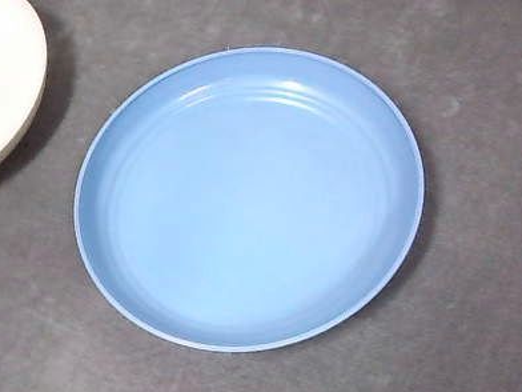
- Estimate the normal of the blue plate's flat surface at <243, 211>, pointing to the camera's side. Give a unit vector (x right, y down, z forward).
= x=-0.02, y=-0.48, z=-0.88
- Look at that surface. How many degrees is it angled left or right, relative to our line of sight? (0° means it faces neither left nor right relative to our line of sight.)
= 3° left
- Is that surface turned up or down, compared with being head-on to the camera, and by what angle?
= 28° up
